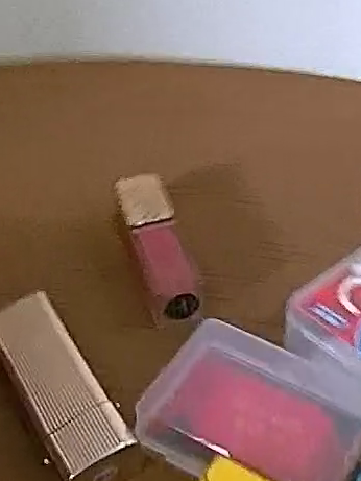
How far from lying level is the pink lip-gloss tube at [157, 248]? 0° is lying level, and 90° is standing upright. 3°
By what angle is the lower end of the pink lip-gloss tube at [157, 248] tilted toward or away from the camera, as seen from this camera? 46° toward
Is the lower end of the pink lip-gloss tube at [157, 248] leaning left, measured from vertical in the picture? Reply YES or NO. NO
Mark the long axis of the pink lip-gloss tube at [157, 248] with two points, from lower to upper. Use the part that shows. [181, 321] and [134, 174]
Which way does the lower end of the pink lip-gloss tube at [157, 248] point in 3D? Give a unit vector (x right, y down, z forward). (0.24, 0.67, -0.71)
